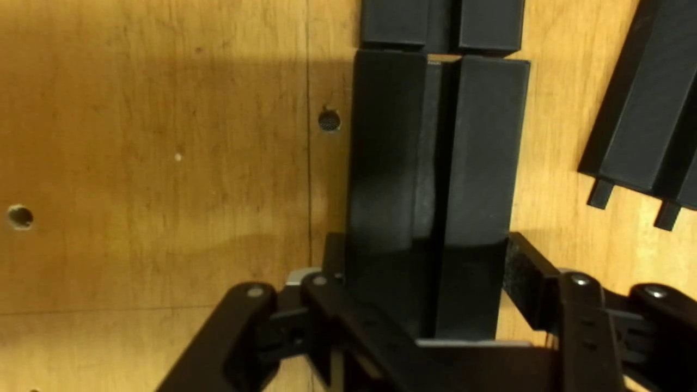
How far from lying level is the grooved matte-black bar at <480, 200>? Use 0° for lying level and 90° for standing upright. 0°.
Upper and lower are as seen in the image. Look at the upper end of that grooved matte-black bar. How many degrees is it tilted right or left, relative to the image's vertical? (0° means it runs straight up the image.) 4° right.
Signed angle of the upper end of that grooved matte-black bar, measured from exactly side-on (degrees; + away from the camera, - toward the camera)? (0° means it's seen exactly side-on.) -6
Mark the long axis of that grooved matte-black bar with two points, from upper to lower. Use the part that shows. <491, 55> and <469, 343>
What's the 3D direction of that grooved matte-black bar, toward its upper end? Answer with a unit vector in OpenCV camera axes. (0.04, -0.99, -0.10)
